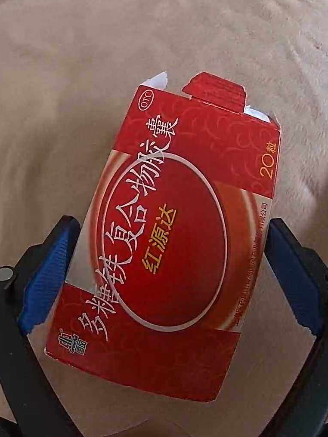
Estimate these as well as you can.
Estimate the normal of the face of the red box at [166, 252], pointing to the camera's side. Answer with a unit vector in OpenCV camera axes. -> x=0.07, y=-0.11, z=-0.99
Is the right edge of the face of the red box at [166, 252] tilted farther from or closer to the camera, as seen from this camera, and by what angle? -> 4° farther from the camera
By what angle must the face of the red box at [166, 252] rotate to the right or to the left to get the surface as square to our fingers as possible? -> turn it 5° to the left
